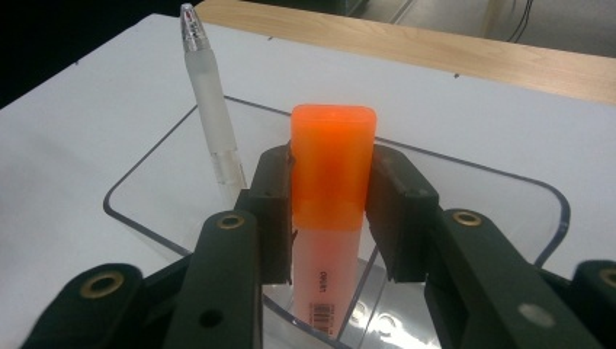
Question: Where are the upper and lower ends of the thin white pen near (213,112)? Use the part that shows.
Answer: (186,4) and (237,205)

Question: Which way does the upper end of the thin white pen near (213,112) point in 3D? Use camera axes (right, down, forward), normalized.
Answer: (-0.15, -0.92, -0.35)

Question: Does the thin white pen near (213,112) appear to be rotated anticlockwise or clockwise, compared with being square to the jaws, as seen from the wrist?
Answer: Anticlockwise.

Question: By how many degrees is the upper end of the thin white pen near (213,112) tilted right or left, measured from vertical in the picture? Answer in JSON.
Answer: {"direction": "left", "degrees": 14}

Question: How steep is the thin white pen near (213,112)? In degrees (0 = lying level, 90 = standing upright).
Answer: 59°.

